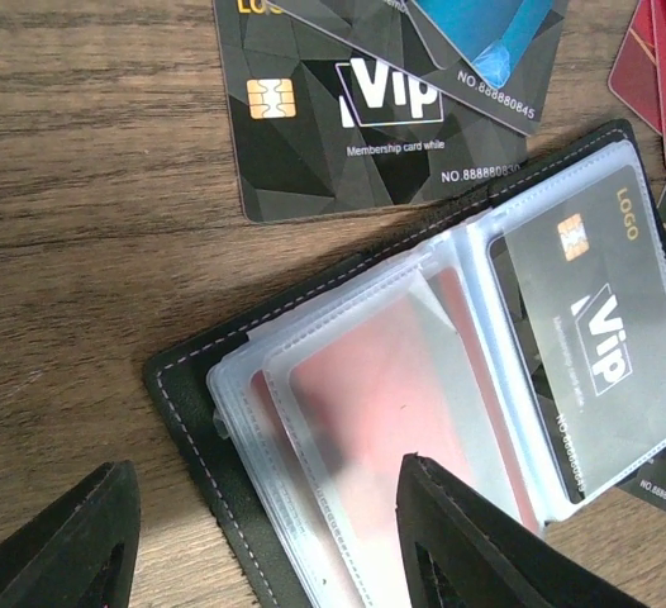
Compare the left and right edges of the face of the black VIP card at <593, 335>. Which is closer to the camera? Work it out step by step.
Normal (right, down, forward): x=0.44, y=0.10, z=-0.89
Result: the left edge
